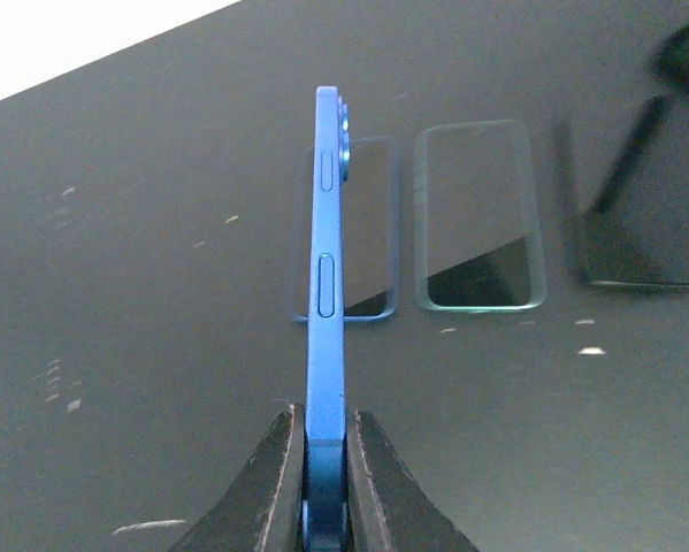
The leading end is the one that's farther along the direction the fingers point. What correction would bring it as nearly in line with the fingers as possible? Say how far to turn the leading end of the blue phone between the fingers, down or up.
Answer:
Turn it down by 32°.
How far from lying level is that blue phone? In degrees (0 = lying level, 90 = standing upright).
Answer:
6°.
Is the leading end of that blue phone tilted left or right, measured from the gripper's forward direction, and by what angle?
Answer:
Right by 1°.
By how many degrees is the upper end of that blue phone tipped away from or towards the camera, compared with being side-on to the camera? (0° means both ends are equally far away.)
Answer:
Away from the camera by 37°.
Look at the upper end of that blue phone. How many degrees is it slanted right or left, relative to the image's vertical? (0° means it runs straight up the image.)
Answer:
Right by 1°.
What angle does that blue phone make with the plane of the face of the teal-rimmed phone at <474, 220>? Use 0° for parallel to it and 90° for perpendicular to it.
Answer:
7°.
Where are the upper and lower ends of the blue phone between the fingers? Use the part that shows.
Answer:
<331, 86> and <323, 551>
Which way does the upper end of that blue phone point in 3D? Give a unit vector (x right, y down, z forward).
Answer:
[0.00, -0.84, 0.55]
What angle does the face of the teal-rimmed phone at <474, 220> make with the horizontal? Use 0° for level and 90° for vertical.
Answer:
1°.
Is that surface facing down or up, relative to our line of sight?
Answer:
Up.
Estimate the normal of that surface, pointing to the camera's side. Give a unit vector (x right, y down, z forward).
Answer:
[-0.17, -0.43, -0.89]
